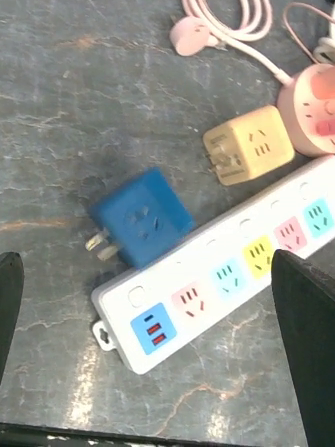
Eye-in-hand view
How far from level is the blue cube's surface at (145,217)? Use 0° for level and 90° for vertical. 3 degrees
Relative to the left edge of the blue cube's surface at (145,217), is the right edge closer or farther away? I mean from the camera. Farther away
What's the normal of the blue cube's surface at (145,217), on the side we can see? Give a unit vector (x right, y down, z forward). (0.41, -0.02, -0.91)
